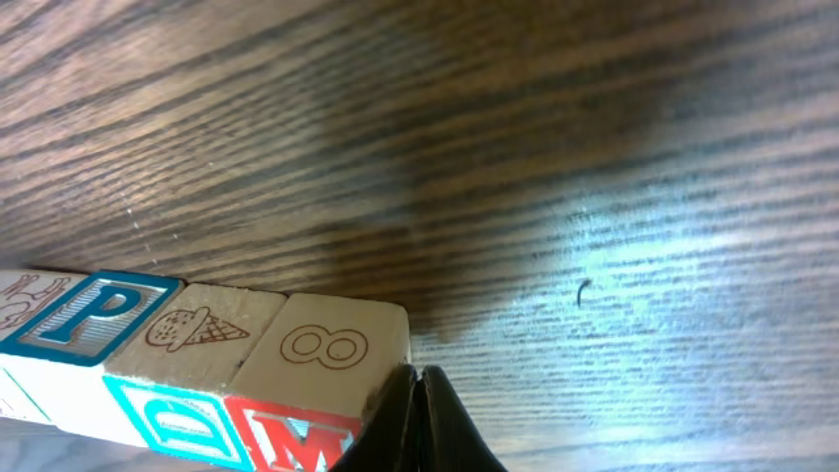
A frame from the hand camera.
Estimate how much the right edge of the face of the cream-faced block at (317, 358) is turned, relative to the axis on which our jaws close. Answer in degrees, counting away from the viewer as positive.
-3
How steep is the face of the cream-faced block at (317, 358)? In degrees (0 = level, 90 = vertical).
88 deg
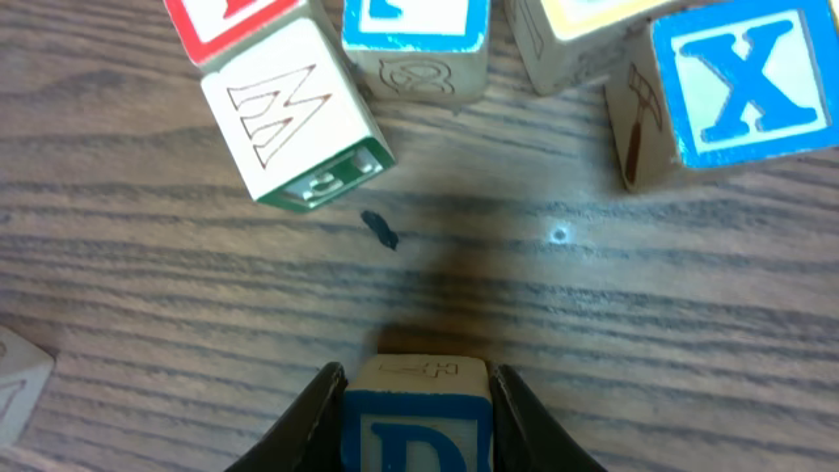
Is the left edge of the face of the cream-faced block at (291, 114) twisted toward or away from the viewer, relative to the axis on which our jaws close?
away
